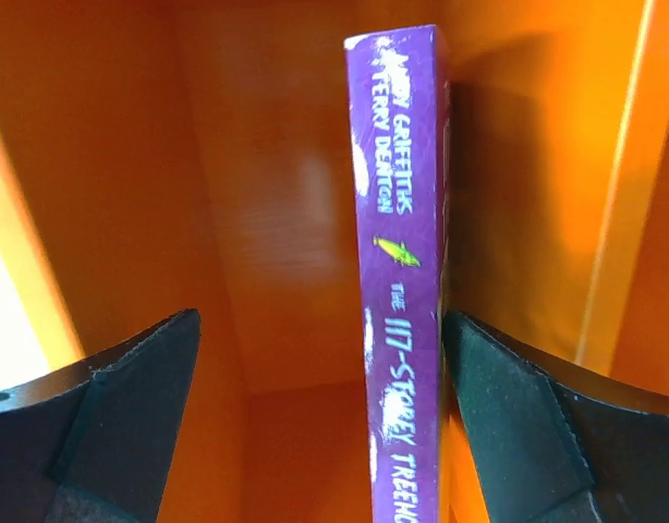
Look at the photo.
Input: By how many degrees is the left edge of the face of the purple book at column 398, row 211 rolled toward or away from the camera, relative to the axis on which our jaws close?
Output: 12 degrees away from the camera
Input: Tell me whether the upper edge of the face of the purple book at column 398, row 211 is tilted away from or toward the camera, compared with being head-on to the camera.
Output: toward the camera
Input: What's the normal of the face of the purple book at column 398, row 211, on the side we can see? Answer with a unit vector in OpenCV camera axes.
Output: (-0.19, 0.29, -0.94)
